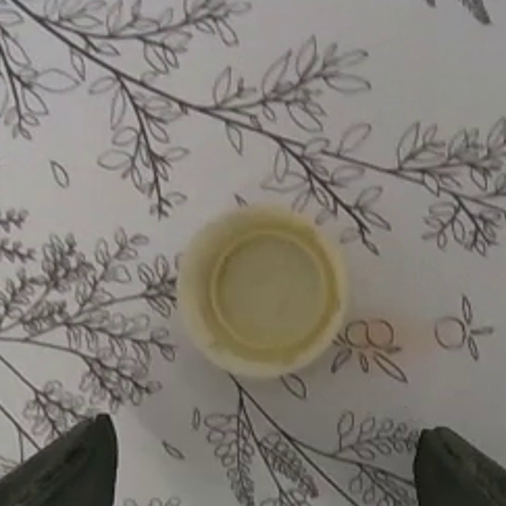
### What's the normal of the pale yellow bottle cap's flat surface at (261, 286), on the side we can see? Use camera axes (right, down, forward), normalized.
x=-0.19, y=0.00, z=-0.98

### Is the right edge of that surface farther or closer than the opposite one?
closer

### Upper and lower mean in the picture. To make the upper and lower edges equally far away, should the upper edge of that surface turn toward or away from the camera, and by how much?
turn it away from the camera by 2°

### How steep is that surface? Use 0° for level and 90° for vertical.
2°

